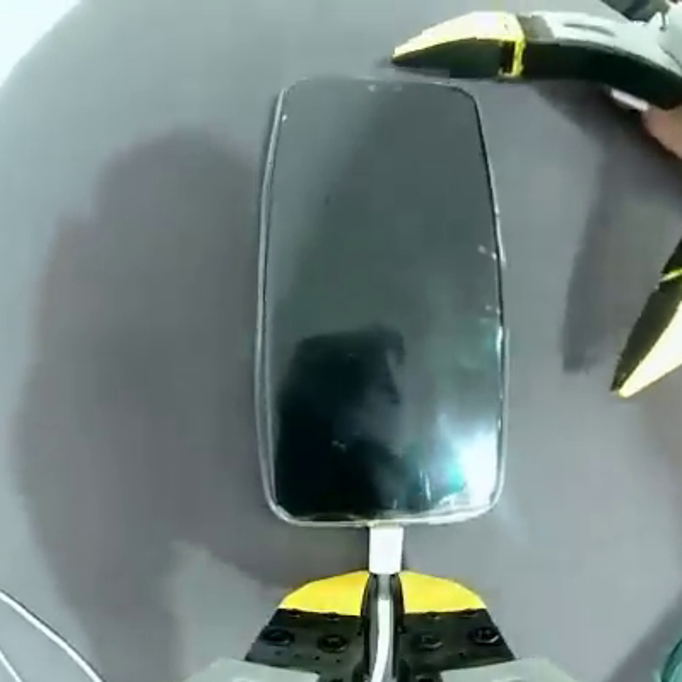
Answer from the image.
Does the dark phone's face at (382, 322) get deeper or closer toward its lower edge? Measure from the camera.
Closer
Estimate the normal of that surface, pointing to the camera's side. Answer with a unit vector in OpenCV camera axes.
x=0.03, y=-0.12, z=-0.99
